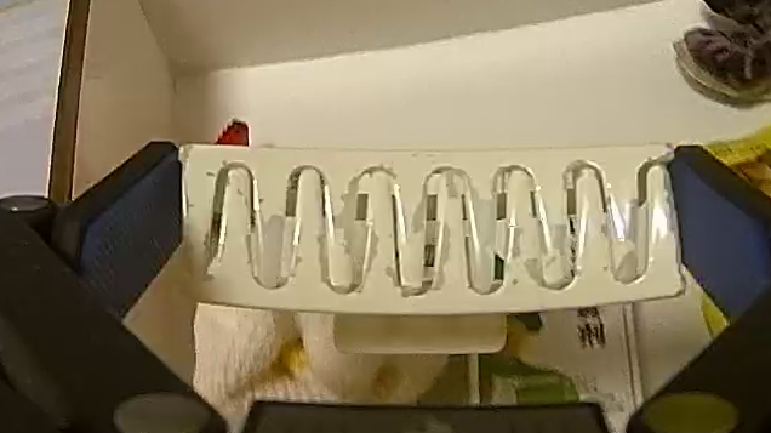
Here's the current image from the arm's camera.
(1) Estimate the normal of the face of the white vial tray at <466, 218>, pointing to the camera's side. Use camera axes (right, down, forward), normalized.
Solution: [-0.06, -0.26, -0.96]
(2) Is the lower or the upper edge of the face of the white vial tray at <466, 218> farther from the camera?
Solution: Upper.
